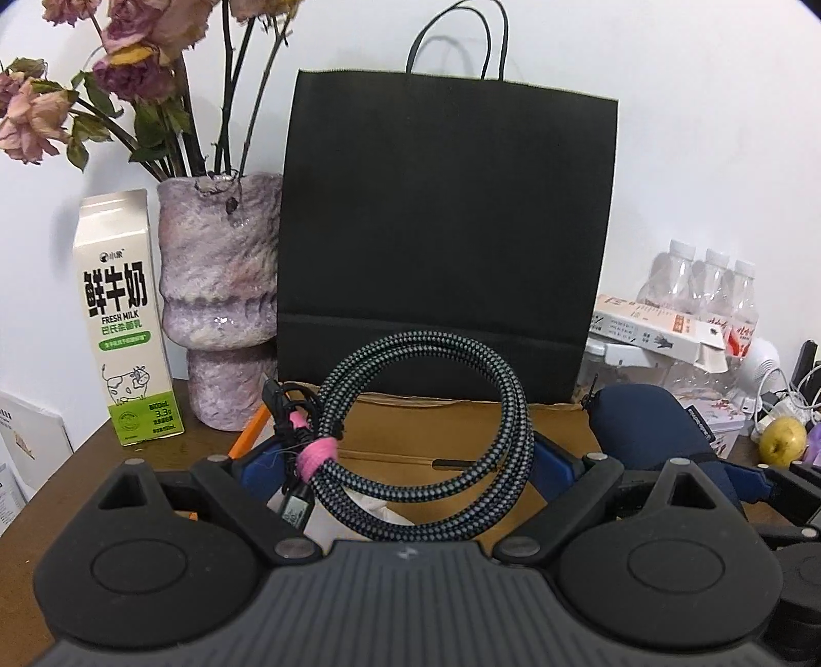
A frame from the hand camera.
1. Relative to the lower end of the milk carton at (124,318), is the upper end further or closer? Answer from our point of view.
closer
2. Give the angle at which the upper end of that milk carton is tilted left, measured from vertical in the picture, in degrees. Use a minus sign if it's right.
10
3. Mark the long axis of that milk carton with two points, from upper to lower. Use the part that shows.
(110,193) and (156,440)
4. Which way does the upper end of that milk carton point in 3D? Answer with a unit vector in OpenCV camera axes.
[0.03, -0.94, -0.34]
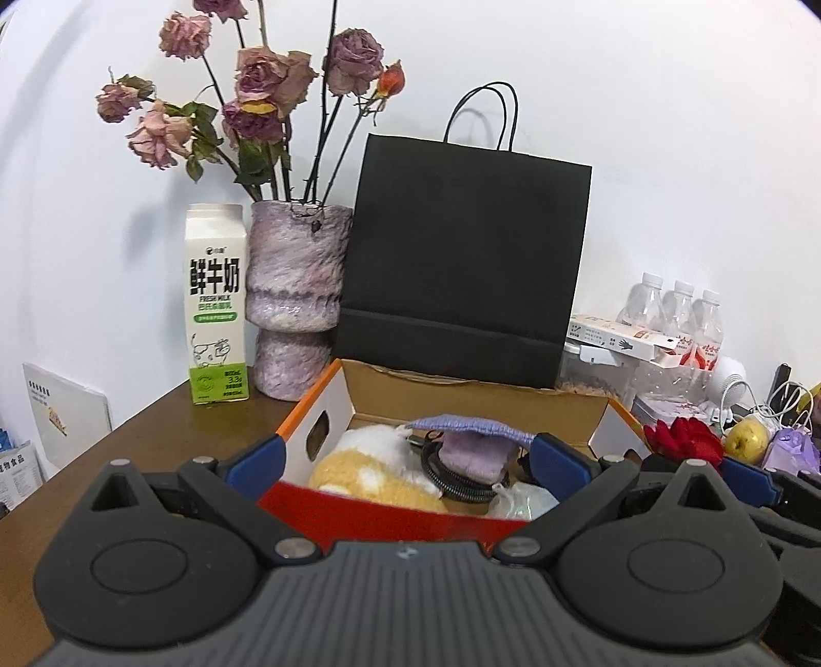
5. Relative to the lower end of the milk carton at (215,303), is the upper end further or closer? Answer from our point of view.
closer
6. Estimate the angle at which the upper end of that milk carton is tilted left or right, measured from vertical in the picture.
1° right
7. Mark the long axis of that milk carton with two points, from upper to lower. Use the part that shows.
(220,204) and (218,402)
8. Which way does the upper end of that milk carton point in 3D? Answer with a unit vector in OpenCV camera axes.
[0.11, -0.97, -0.23]
